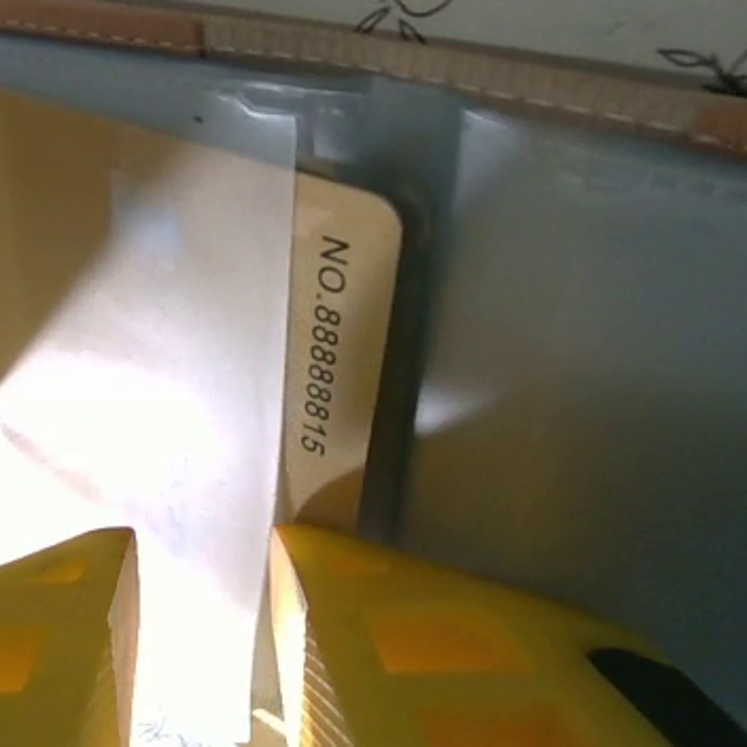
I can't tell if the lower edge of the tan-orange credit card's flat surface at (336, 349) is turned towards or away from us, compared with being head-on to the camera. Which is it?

away

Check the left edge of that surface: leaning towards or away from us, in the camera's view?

away

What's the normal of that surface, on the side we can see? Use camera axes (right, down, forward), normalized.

[-0.44, 0.46, -0.77]

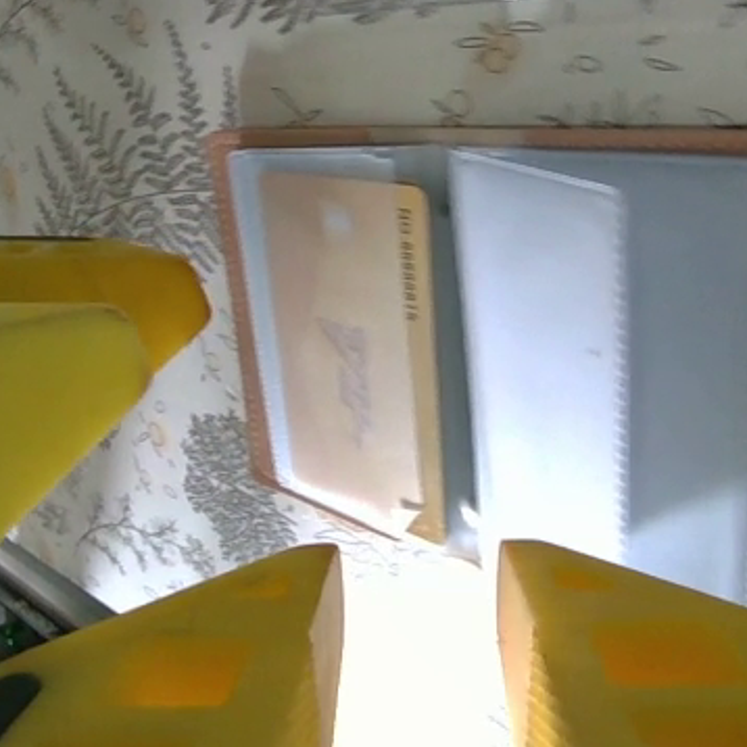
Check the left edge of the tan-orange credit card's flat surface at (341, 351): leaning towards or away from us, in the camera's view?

away

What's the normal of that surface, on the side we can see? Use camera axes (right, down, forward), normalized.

[-0.69, 0.33, -0.64]

